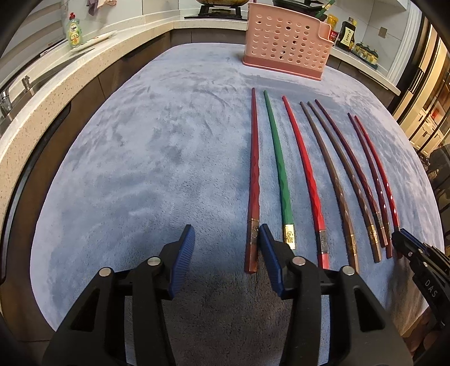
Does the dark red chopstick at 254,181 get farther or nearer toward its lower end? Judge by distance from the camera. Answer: nearer
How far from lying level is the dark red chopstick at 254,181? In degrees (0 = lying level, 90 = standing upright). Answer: 0 degrees
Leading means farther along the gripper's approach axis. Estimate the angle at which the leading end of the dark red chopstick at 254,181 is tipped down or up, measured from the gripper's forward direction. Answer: up by 43 degrees
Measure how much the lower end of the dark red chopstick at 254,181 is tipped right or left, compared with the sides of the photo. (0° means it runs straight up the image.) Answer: left by 1 degree
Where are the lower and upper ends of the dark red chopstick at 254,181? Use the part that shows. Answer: 250,274 and 253,88
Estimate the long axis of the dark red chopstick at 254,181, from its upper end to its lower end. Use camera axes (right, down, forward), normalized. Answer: (-0.11, 0.84, -0.52)
